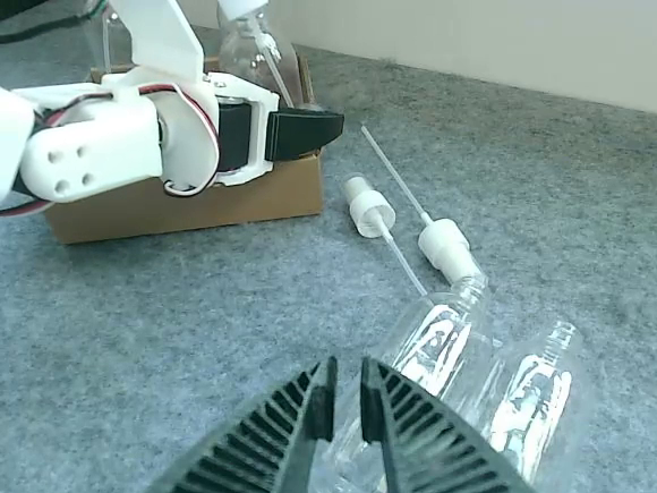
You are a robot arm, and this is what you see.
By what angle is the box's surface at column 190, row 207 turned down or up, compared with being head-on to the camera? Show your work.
Normal (right, down, forward): [0.12, 0.68, -0.72]
Result: Down by 39 degrees.

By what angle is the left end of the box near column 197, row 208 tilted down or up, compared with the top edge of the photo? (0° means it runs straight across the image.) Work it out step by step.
Ends: left column 48, row 227; right column 325, row 192
Result: Down by 7 degrees.

